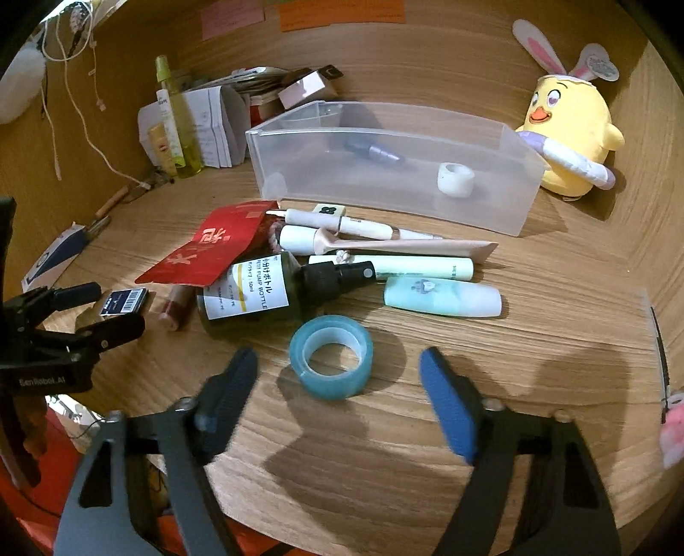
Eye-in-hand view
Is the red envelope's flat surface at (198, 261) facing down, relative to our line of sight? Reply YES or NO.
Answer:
NO
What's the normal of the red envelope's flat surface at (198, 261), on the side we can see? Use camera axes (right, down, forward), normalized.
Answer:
(0.02, -0.89, -0.46)
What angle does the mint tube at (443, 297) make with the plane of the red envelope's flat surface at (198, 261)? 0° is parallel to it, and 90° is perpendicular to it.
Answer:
0°
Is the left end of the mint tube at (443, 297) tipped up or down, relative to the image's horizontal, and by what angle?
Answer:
8° up
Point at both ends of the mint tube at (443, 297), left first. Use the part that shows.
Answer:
(383, 289) and (503, 306)
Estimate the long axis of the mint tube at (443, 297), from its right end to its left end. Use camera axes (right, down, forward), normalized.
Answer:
(-0.97, -0.13, 0.20)
